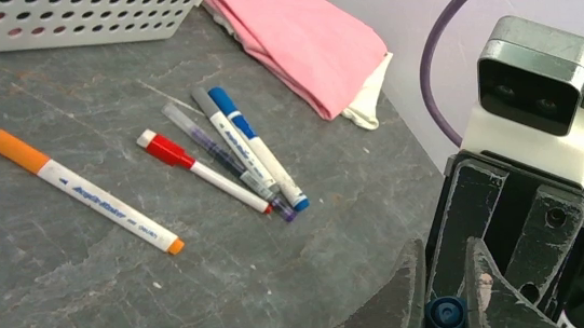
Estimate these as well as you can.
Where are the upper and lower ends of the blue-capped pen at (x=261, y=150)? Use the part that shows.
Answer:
(x=213, y=88) and (x=305, y=208)
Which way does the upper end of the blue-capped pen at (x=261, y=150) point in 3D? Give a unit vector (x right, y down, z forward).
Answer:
[-0.56, -0.77, 0.31]
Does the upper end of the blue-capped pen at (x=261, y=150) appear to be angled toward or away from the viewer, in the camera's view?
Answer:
away
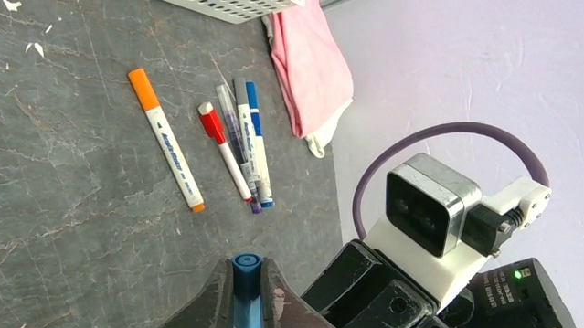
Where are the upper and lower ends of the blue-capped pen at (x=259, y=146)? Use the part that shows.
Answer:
(x=250, y=81) and (x=268, y=207)
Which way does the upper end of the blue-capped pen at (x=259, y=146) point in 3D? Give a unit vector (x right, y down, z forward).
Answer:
[-0.14, -0.98, 0.14]
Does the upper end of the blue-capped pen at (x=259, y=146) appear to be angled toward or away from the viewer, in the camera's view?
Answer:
away
